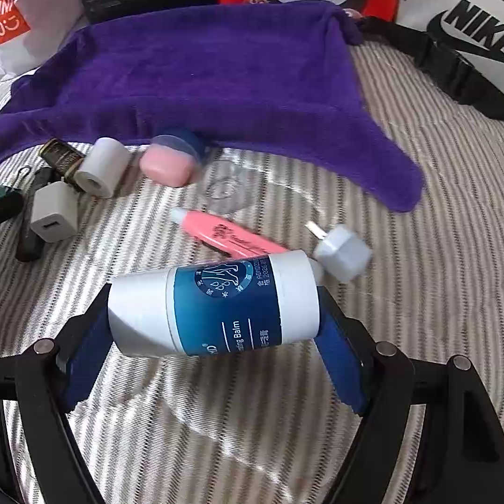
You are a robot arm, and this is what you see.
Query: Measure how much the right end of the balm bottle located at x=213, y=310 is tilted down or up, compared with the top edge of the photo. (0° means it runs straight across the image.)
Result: 8° up
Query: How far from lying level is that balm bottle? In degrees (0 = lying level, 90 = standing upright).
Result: 1°
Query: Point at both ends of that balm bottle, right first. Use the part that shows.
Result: x=317, y=290 and x=109, y=321
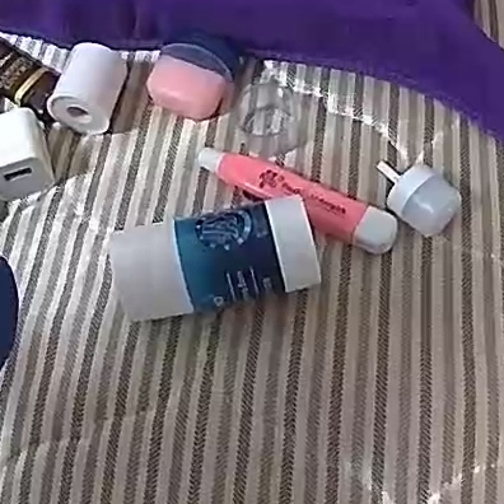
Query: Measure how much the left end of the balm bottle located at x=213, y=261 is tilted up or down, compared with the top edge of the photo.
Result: 14° down
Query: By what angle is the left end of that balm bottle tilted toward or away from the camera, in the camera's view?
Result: 4° away from the camera
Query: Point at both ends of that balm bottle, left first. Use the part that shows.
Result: x=112, y=285 and x=313, y=234
